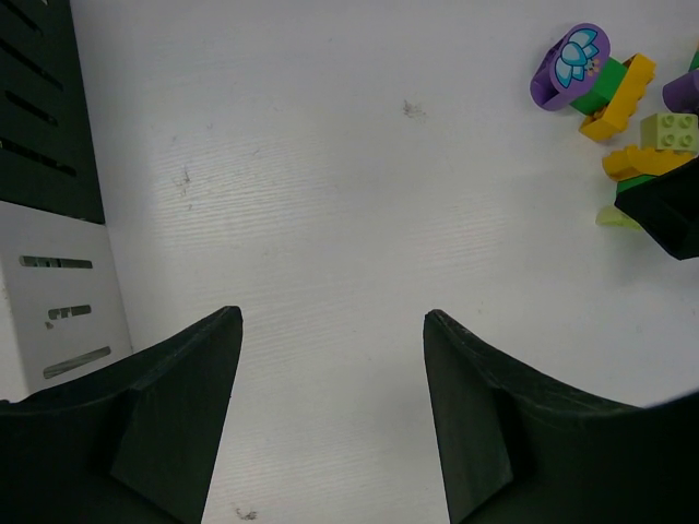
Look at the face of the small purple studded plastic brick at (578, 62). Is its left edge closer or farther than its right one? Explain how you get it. Normal (right, down, forward): [0.08, -0.03, -1.00]
Result: Closer
